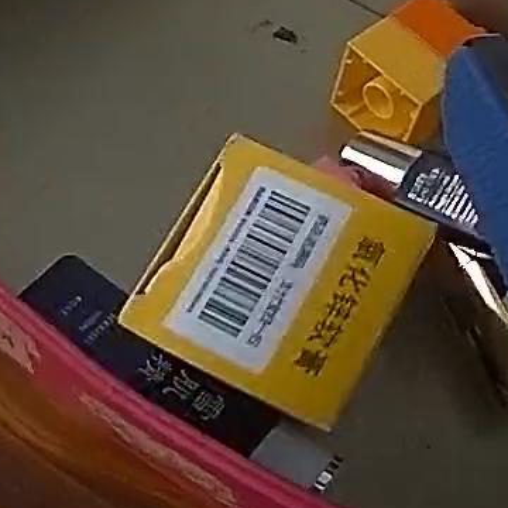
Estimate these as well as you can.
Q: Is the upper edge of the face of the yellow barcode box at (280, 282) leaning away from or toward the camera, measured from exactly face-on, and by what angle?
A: 7° away from the camera.
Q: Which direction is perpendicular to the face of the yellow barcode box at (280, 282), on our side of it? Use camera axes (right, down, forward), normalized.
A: (0.11, -0.16, -0.98)
